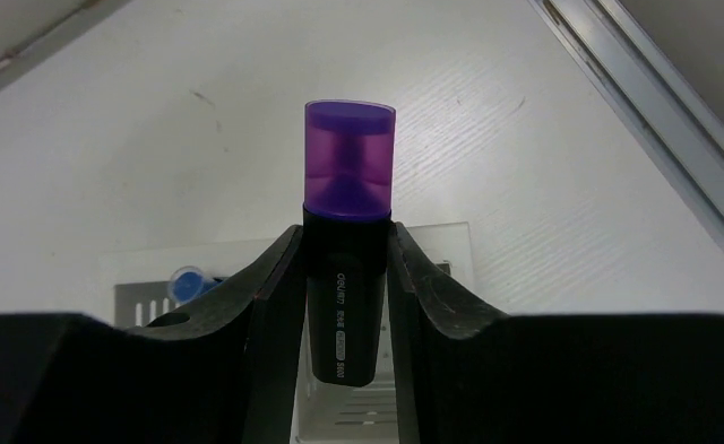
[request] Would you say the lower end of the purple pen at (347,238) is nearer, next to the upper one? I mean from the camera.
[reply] no
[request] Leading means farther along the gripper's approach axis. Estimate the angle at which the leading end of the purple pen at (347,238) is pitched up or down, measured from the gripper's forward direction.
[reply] 53 degrees up
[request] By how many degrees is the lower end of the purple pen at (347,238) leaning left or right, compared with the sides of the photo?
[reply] 2 degrees left
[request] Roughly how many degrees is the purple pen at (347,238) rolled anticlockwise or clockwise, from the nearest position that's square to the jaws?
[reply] 3 degrees clockwise
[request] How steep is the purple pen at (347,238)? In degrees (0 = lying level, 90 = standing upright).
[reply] 21 degrees
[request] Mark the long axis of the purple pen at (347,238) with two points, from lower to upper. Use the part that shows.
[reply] (343,385) and (351,101)
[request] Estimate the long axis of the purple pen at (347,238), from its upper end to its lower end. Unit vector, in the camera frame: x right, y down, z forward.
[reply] x=-0.03, y=0.94, z=0.33
